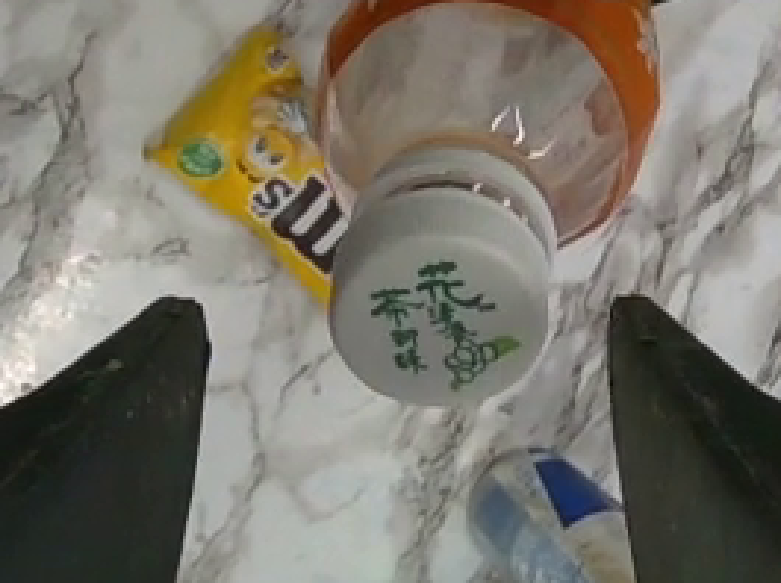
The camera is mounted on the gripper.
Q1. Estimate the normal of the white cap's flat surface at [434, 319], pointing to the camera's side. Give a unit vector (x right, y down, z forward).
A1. (-0.11, 0.60, -0.79)

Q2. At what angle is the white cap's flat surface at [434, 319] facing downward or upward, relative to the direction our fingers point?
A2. 19° up

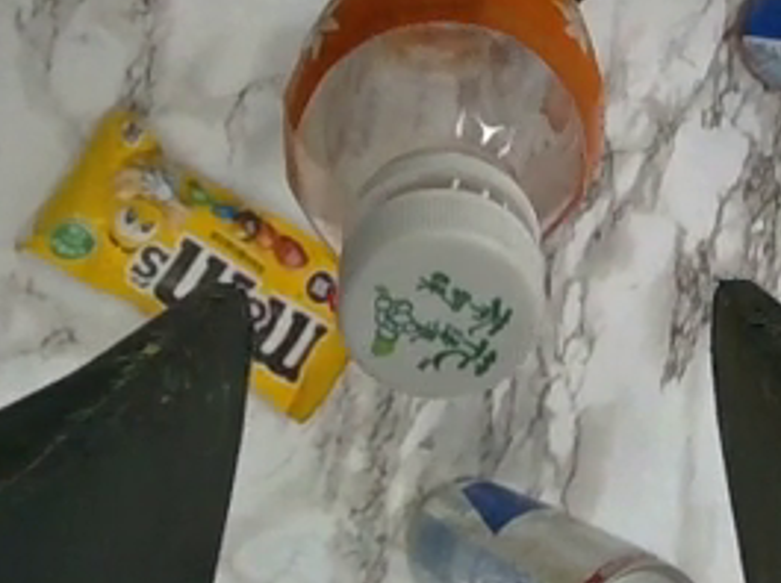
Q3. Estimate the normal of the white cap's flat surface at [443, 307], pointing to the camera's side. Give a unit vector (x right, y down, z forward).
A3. (-0.03, 0.57, -0.82)

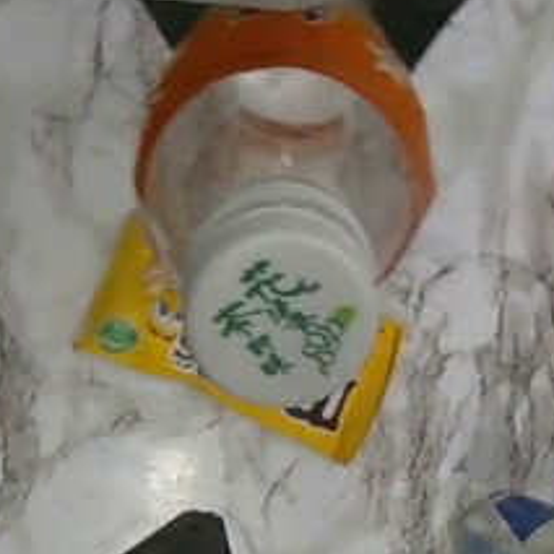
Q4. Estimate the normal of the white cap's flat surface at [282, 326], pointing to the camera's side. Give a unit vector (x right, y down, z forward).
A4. (0.05, 0.39, -0.92)

